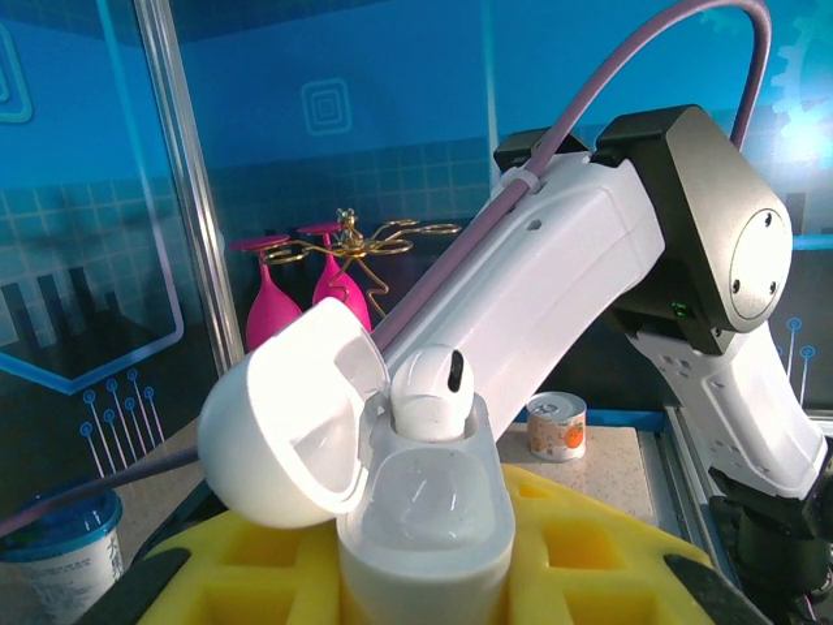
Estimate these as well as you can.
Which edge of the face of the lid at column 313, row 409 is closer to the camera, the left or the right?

left

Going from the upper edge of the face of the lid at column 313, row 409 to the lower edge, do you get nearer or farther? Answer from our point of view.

nearer

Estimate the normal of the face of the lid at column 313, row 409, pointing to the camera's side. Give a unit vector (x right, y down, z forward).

[0.83, -0.54, -0.14]

